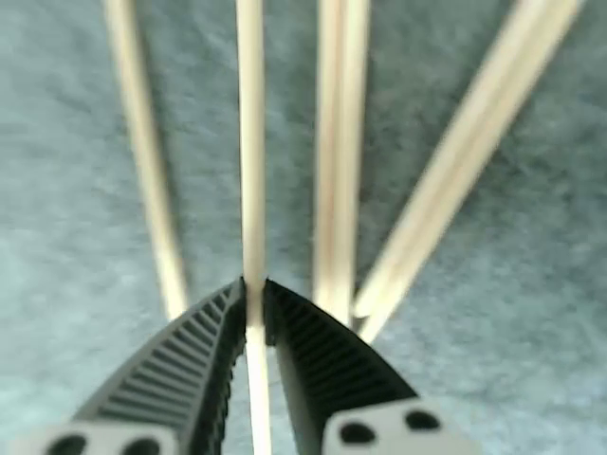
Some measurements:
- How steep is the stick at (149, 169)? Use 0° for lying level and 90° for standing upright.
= 0 deg.
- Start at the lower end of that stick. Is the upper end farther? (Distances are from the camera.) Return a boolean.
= False
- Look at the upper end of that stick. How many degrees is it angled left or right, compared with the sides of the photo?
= Left by 11 deg.
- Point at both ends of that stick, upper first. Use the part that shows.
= (117, 0) and (178, 317)
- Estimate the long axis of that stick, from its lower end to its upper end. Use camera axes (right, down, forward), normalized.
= [-0.06, -0.94, -0.34]
